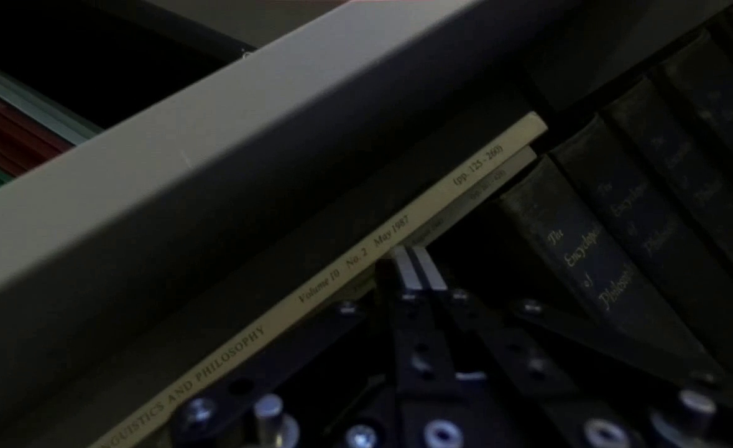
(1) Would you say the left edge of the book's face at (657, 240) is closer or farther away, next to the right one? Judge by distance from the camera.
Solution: Closer.
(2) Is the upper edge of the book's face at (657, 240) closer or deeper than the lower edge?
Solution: Deeper.
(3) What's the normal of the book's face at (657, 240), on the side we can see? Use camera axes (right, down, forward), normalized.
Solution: x=0.30, y=-0.21, z=-0.93
